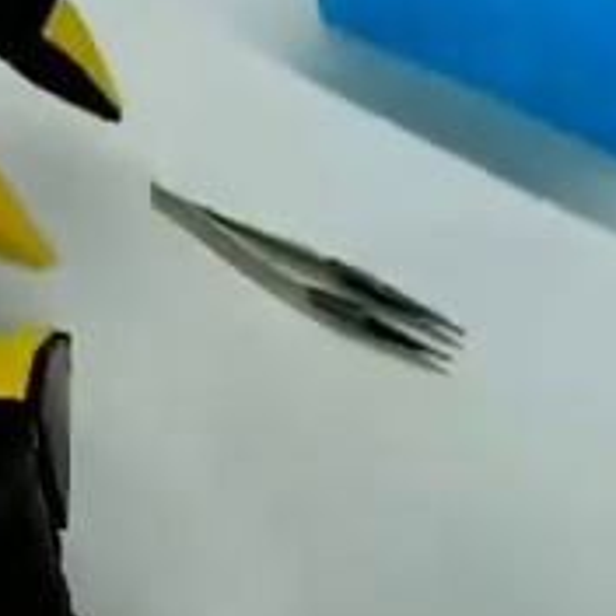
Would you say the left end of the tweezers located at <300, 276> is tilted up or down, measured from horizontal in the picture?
up
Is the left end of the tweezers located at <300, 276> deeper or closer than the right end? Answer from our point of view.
deeper
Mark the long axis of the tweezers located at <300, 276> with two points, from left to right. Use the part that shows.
<146, 193> and <459, 348>
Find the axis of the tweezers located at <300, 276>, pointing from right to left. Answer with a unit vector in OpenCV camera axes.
x=-0.83, y=-0.43, z=0.37
